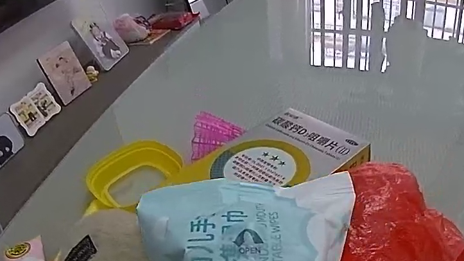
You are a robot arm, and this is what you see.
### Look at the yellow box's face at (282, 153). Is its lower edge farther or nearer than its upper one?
Nearer.

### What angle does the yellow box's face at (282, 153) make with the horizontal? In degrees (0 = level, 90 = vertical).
2 degrees.

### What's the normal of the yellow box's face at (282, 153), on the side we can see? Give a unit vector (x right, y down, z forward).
[-0.14, -0.83, -0.53]

